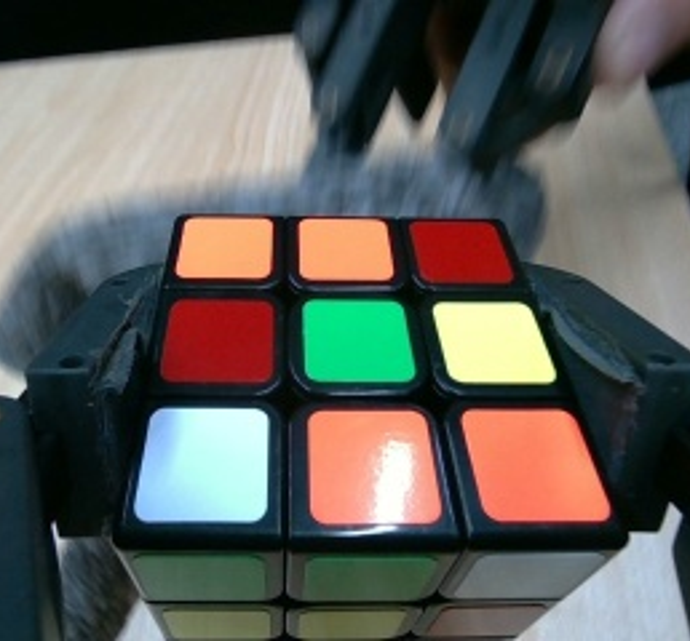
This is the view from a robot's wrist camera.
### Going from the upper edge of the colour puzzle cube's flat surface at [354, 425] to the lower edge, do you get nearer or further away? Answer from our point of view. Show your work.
Normal (right, down, forward): [0.07, -0.63, -0.77]
Result: nearer

